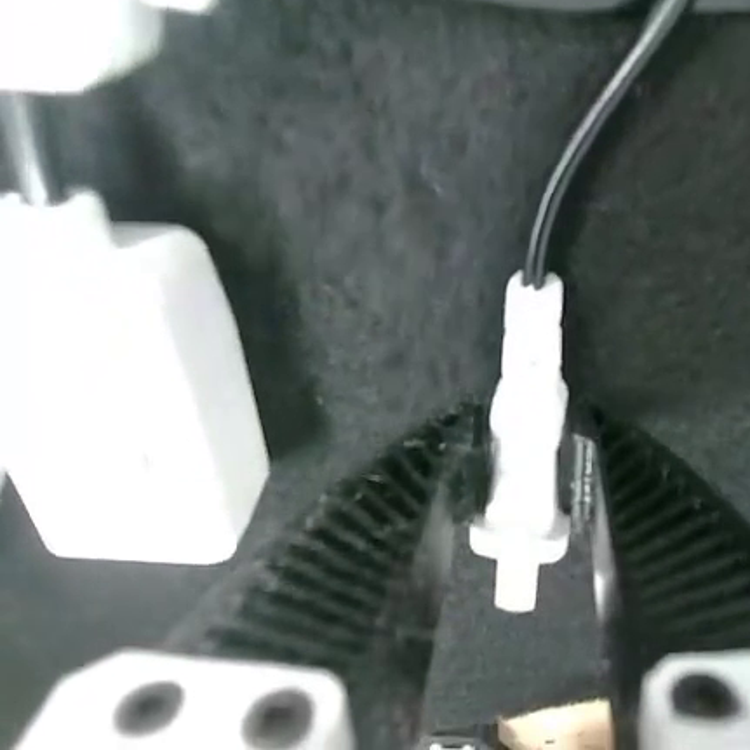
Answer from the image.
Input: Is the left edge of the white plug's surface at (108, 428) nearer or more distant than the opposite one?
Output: more distant
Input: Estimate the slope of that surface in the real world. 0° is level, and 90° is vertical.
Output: 6°
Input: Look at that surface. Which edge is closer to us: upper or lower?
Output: the upper edge
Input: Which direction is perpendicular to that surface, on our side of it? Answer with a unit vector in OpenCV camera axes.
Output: (-0.13, 0.58, -0.80)
